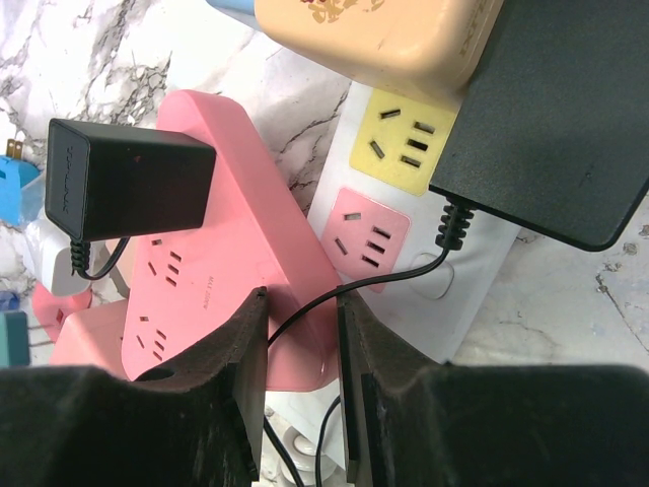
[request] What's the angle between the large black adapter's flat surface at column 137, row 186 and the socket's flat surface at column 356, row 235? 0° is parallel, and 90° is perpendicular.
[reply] 86 degrees.
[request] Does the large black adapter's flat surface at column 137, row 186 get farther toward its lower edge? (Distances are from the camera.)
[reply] Yep.
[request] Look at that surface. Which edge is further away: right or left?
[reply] Right.
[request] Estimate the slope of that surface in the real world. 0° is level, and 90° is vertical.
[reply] 85 degrees.
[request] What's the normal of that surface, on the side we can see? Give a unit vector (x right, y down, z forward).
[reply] x=0.78, y=0.38, z=-0.50
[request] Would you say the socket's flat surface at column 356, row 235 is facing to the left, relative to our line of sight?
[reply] Yep.
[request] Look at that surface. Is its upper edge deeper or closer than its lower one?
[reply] Closer.
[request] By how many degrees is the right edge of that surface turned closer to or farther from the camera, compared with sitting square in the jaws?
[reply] 30 degrees closer.
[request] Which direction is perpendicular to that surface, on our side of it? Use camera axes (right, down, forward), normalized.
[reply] x=-0.52, y=0.15, z=-0.84
